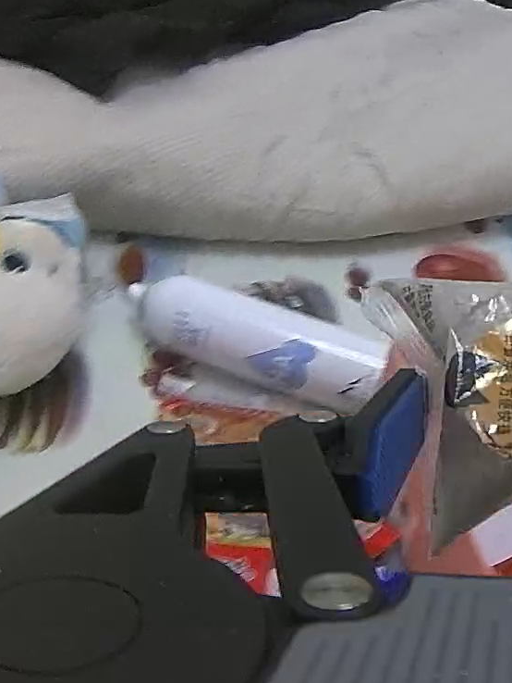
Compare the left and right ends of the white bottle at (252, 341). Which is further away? left
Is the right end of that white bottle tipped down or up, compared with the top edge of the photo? down
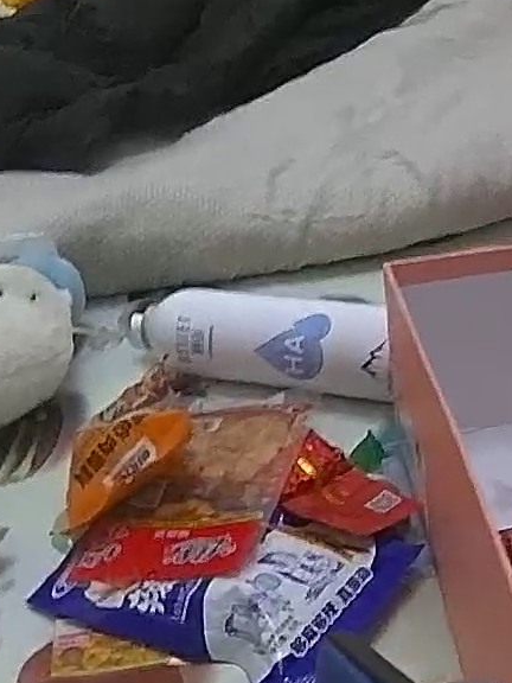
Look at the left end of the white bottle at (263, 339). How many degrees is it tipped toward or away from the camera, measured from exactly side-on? away by 25 degrees
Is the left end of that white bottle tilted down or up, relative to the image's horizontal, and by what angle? up by 7 degrees
